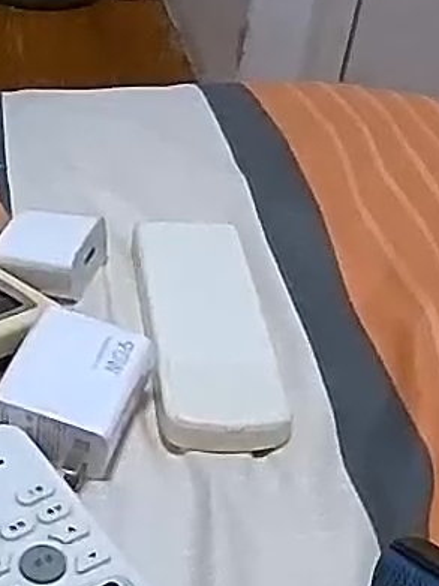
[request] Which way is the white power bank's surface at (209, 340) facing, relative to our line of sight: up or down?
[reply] up
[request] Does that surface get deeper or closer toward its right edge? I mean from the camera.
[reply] deeper
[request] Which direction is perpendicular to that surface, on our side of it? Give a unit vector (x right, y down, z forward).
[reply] x=0.16, y=-0.79, z=-0.59
